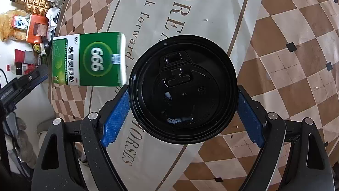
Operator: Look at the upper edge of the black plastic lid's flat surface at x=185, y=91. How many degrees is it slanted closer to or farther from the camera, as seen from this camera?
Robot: closer by 2°
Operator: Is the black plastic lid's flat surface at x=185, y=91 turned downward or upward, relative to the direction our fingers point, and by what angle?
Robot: up by 31°
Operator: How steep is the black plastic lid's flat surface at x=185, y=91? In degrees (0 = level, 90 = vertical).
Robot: 17°
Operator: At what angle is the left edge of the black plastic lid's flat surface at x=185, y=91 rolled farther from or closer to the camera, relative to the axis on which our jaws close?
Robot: farther by 4°
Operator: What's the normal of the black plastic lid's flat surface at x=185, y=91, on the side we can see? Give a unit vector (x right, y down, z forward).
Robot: (-0.16, 0.05, -0.98)
